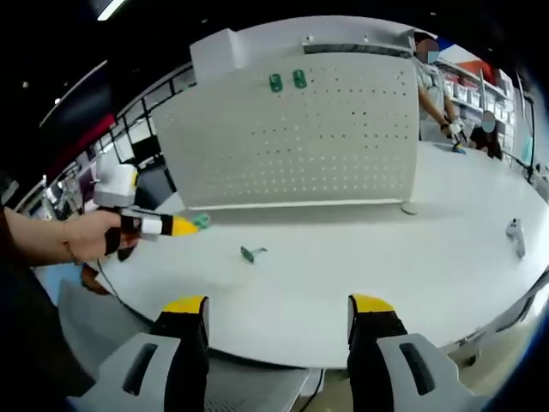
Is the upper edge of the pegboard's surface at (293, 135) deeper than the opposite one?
Nope.
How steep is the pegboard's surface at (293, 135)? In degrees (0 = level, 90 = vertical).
90 deg.
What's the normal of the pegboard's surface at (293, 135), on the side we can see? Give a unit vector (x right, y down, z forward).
(-0.22, 0.54, -0.81)
